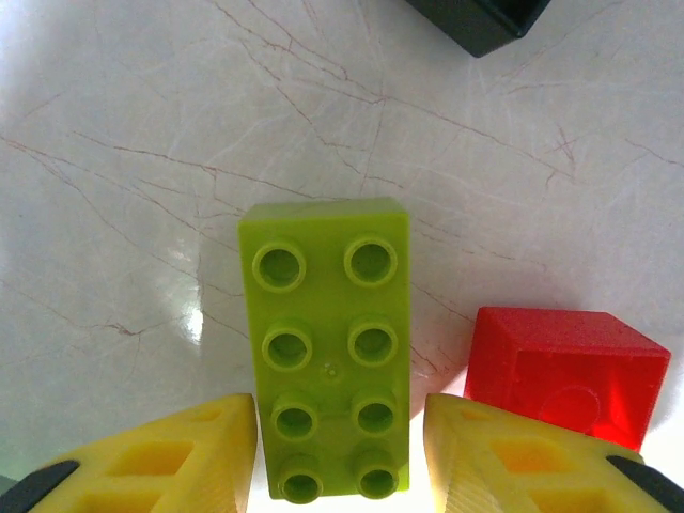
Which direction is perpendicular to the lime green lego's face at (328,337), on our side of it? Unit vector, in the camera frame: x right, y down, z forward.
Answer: [0.05, 0.26, -0.96]
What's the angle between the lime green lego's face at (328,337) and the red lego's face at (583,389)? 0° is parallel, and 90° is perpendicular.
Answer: 1 degree
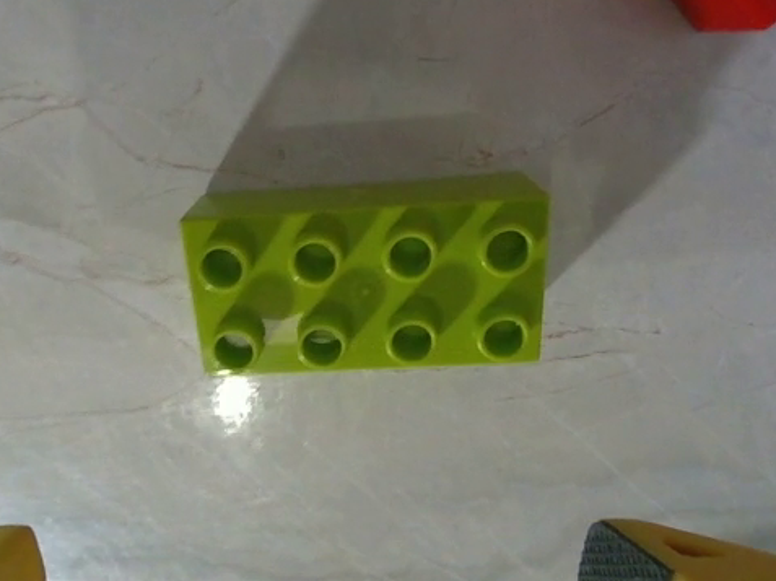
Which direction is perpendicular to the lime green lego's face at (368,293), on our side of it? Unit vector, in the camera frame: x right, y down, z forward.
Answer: [0.05, 0.33, -0.94]
